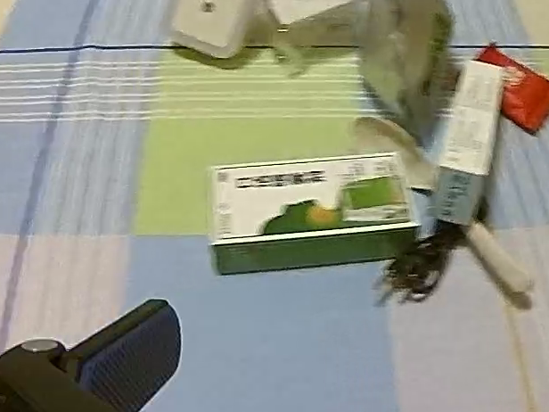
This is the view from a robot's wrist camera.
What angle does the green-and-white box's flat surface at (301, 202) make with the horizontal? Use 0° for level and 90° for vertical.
0 deg.
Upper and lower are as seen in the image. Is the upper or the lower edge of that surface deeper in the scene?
Upper.
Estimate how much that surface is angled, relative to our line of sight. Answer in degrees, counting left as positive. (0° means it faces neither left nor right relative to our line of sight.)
0
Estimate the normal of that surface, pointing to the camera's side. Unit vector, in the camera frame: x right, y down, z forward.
(-0.03, -0.57, -0.82)
